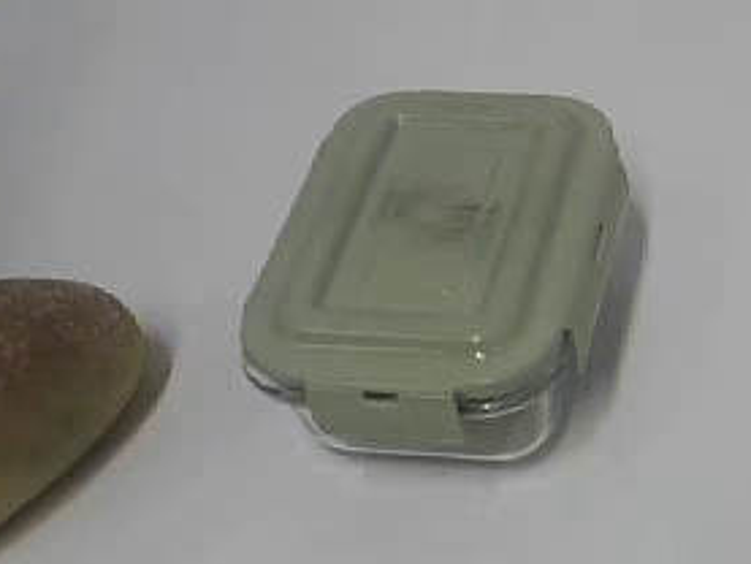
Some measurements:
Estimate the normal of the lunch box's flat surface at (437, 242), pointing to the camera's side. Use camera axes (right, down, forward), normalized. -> x=-0.23, y=-0.73, z=-0.64
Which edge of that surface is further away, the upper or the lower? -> The upper edge
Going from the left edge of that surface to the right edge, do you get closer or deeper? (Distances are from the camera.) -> Closer
